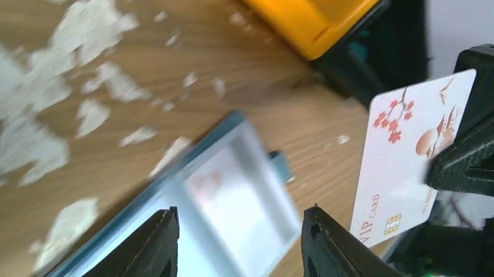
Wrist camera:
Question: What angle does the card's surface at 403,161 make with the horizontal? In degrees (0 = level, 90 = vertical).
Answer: 37°

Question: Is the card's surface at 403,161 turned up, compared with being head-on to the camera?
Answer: no

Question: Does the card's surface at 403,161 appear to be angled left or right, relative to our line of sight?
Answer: right

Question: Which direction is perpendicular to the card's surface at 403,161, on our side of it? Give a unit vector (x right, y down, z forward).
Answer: (0.40, 0.47, -0.79)

